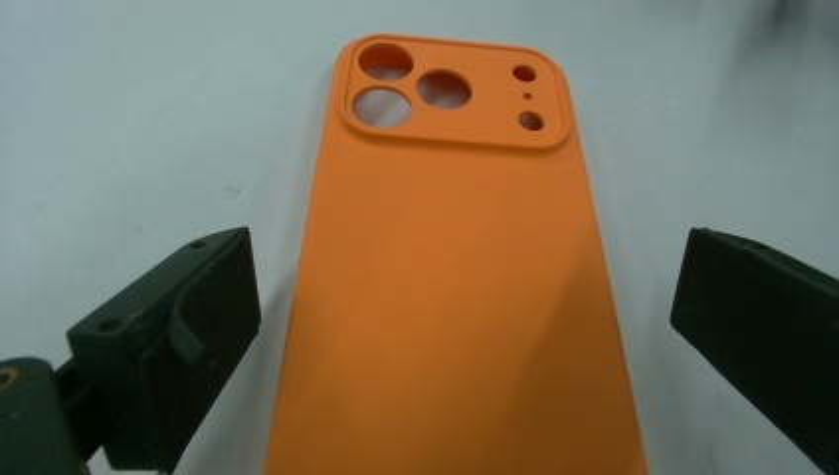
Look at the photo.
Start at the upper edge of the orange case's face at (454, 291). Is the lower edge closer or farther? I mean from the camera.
closer

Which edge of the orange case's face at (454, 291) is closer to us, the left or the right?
left

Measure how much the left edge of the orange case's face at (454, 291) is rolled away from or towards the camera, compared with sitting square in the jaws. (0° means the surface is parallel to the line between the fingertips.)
5 deg towards

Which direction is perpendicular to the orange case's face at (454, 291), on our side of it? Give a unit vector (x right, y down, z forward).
x=0.08, y=-0.48, z=-0.88

